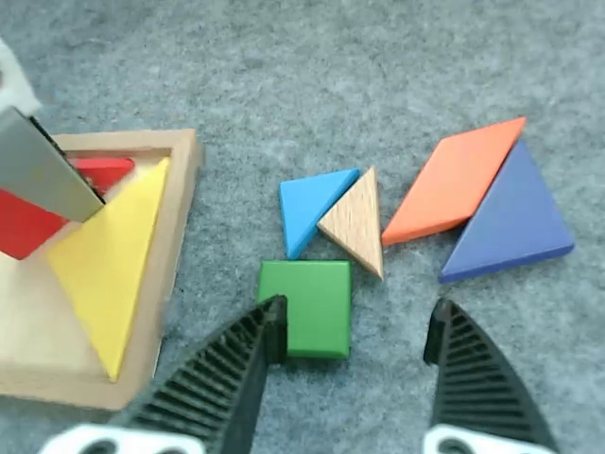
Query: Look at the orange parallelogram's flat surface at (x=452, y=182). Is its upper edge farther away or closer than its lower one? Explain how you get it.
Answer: Normal (right, down, forward): x=-0.22, y=-0.39, z=-0.89
Result: Farther away.
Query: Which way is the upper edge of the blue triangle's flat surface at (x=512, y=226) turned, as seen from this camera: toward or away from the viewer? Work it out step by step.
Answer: Normal (right, down, forward): x=-0.24, y=-0.40, z=-0.88
Result: Away.
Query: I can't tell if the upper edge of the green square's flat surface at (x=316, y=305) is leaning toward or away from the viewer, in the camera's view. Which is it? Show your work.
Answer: Normal (right, down, forward): x=-0.19, y=-0.41, z=-0.89
Result: Away.
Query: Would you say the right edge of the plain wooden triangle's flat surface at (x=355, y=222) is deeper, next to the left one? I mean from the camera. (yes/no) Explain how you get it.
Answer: Normal (right, down, forward): x=-0.25, y=-0.41, z=-0.88
Result: No.
